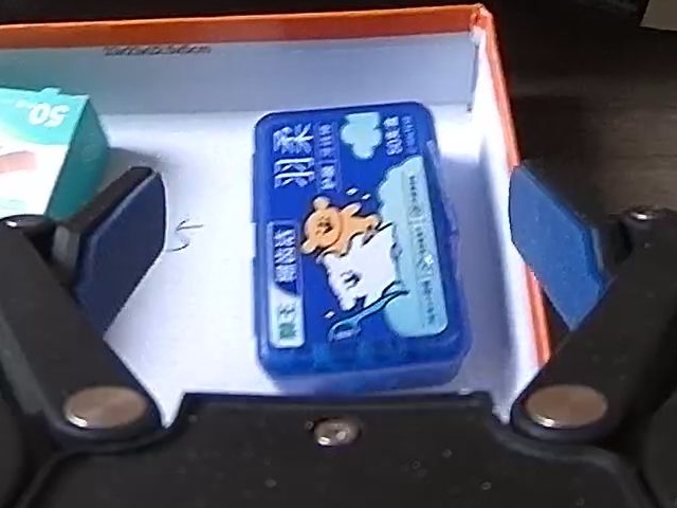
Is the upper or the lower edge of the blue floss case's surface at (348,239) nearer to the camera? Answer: The lower edge
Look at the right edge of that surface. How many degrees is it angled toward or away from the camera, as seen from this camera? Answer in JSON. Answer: {"direction": "toward", "degrees": 2}
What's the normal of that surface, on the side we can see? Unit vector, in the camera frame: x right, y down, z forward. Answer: (-0.05, -0.44, -0.90)
